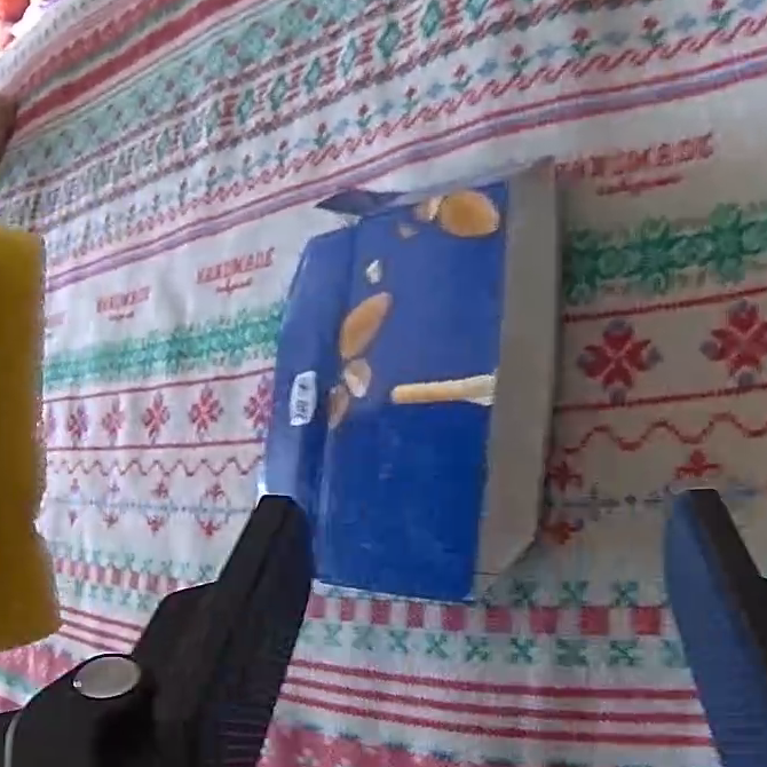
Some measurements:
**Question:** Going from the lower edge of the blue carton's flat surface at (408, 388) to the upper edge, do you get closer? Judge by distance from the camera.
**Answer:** no

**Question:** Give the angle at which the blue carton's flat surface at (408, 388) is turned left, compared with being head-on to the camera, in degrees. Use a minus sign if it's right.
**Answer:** 39

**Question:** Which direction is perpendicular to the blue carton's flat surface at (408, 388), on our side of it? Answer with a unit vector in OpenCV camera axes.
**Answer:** (-0.63, -0.24, -0.73)

